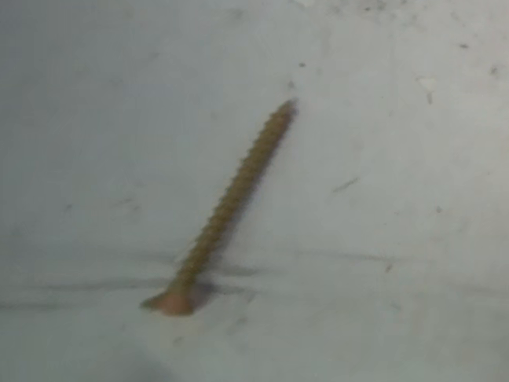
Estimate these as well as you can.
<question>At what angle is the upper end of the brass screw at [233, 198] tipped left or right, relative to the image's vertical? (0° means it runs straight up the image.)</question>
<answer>31° right</answer>
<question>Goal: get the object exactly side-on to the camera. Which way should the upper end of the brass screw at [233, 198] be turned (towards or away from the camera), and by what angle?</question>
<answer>Turn it 1° away from the camera</answer>
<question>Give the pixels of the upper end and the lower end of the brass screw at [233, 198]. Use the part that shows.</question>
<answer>[292, 100] and [164, 314]</answer>
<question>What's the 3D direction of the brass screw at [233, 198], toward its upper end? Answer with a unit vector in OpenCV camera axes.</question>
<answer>x=0.40, y=-0.92, z=0.00</answer>
